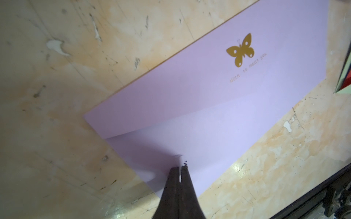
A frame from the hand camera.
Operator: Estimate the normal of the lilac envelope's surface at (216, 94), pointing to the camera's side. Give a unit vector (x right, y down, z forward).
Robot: (0.35, 0.26, -0.90)
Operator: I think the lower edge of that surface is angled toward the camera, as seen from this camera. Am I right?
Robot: no
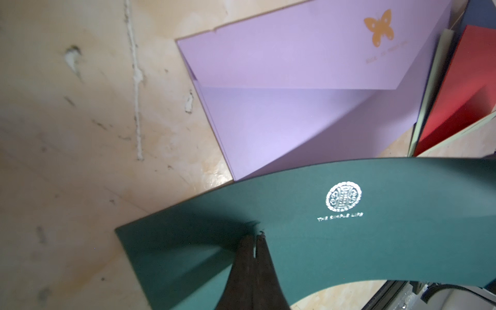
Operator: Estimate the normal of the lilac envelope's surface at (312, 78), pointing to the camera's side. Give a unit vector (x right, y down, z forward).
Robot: (0.44, 0.27, -0.86)
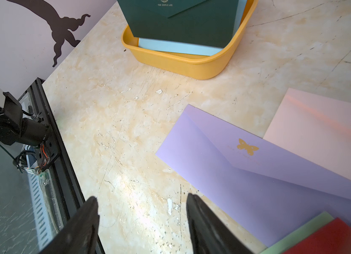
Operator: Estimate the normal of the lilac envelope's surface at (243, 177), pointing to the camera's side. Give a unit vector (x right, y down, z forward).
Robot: (-0.21, -0.36, -0.91)
